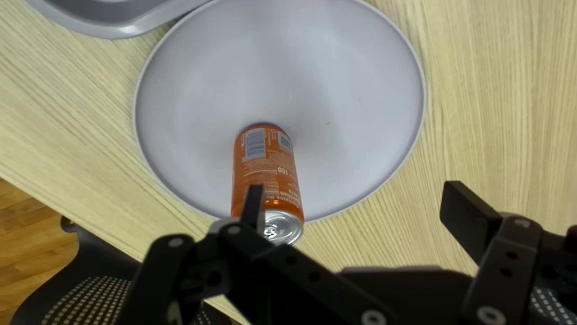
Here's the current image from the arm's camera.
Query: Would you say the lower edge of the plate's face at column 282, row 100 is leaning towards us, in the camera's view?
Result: no
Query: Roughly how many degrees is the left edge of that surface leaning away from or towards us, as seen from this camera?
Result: 9 degrees towards
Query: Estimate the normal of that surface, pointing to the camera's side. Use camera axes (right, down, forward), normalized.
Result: [0.14, 0.64, -0.75]
